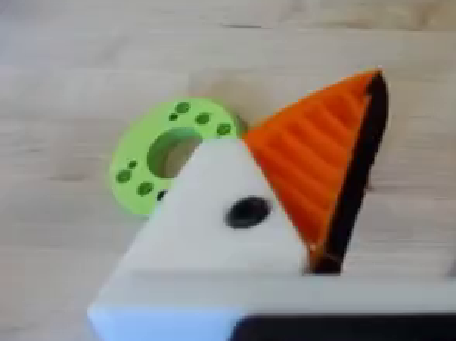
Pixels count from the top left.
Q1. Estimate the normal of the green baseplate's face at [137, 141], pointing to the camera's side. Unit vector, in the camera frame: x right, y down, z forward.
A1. (-0.40, -0.35, -0.85)

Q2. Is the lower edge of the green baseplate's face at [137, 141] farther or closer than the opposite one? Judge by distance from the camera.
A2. Closer.

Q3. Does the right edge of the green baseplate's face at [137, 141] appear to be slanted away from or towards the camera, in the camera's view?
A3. Towards.

